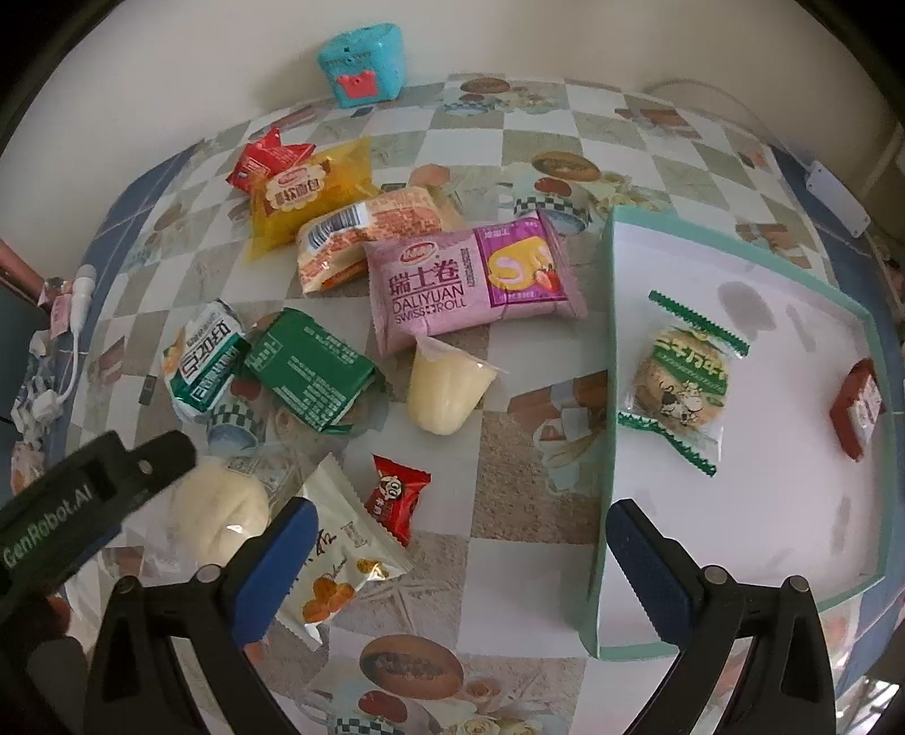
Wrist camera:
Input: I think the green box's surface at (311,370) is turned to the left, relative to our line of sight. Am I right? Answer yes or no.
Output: Yes
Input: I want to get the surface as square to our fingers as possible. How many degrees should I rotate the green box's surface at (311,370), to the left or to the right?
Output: Turn it to the right by 5 degrees
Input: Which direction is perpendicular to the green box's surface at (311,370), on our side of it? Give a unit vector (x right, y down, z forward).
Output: [-0.08, -0.42, -0.90]
